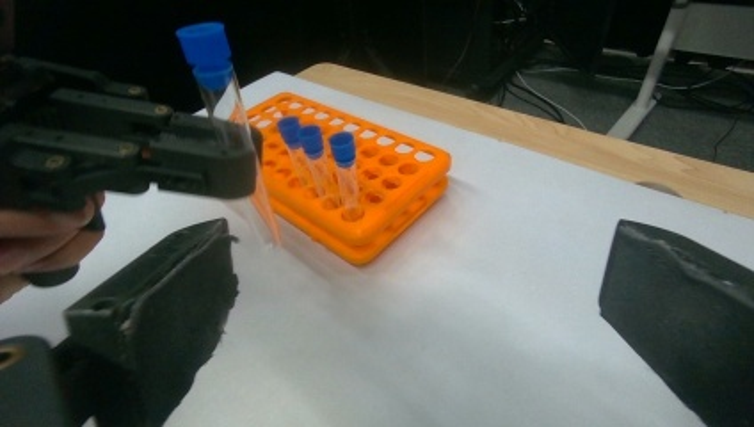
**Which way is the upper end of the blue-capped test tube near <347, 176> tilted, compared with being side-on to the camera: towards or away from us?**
towards us

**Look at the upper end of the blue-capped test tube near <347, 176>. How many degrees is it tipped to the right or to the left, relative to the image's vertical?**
8° to the left

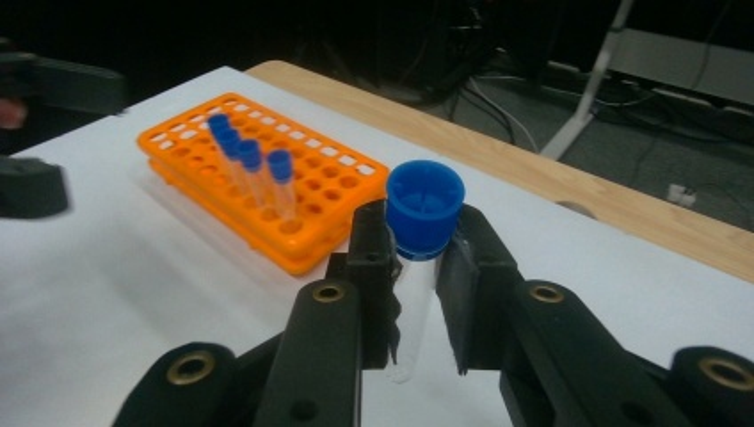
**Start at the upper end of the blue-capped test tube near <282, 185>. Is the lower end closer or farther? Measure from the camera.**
farther

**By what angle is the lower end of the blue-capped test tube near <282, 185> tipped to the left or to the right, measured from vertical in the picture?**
7° to the right

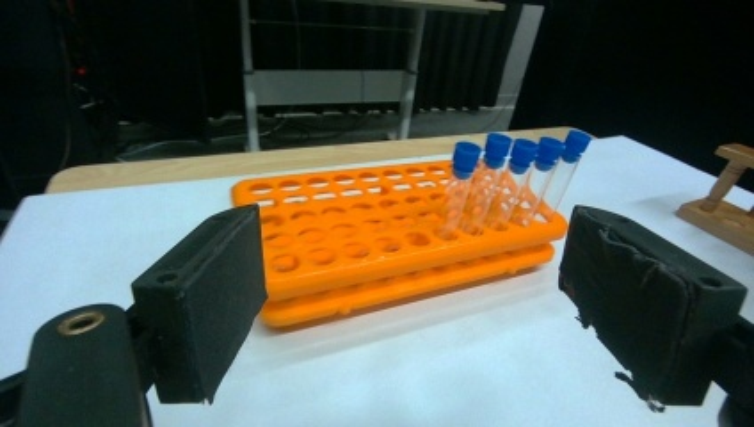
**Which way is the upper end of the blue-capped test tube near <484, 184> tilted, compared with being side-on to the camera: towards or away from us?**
towards us

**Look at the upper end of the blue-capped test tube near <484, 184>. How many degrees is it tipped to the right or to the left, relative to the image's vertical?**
18° to the right

